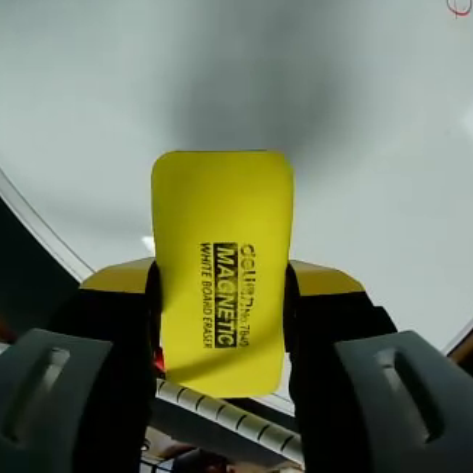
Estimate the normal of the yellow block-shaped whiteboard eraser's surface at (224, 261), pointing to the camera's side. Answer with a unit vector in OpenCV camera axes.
[0.06, 0.25, -0.97]
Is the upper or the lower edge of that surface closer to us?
upper
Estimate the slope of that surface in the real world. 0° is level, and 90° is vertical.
8°
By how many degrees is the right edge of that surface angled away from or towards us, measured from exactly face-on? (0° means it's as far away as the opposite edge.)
1° away
